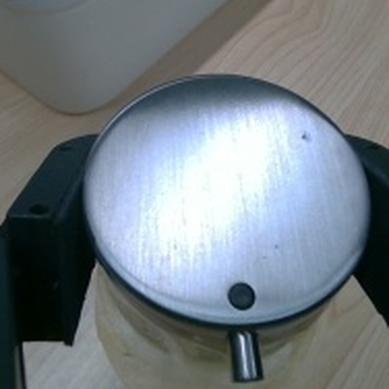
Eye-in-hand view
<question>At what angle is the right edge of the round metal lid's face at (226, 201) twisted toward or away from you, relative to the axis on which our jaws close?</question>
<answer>0 deg</answer>
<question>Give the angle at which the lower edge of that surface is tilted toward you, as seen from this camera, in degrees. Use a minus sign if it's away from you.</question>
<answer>28</answer>
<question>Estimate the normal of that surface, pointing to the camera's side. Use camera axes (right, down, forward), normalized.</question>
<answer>x=0.06, y=-0.48, z=-0.88</answer>
